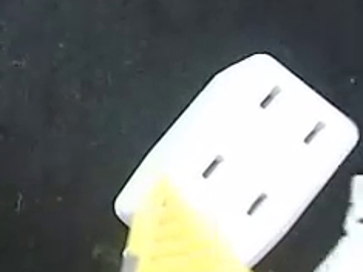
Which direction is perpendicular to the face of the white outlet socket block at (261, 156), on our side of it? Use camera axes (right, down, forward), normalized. (0.37, -0.21, -0.91)
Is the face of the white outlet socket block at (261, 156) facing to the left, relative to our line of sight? No.
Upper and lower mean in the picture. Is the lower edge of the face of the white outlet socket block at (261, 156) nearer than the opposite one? Yes.
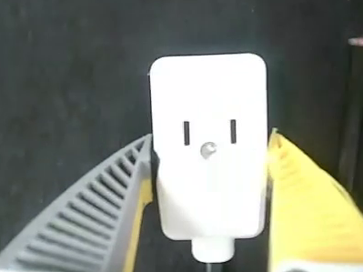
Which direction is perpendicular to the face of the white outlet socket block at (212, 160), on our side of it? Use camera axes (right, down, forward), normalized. (-0.07, 0.22, -0.97)
